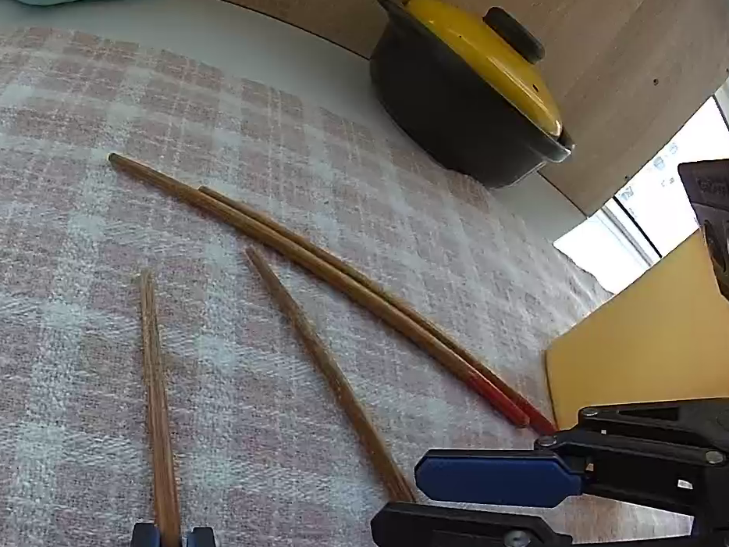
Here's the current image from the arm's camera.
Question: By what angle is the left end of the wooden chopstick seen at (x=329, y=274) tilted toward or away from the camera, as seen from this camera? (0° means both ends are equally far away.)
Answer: 17 deg toward the camera.

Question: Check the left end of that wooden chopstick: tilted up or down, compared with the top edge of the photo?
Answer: Up.

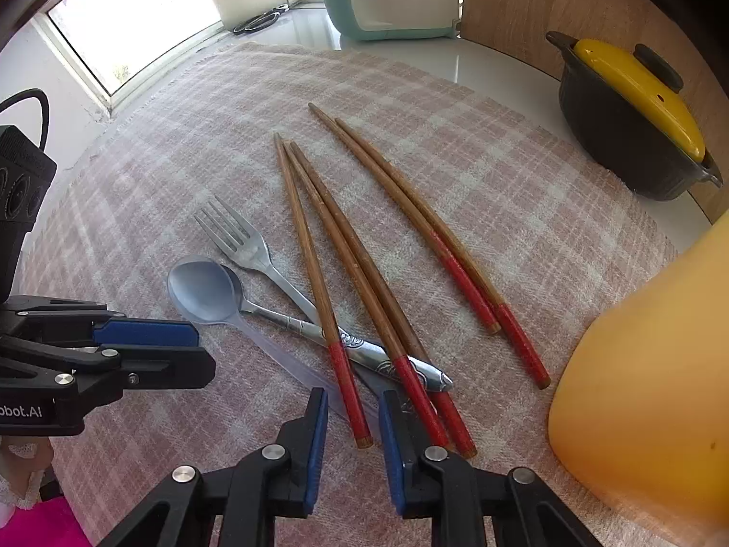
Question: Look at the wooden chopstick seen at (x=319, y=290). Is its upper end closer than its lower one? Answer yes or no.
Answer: No.

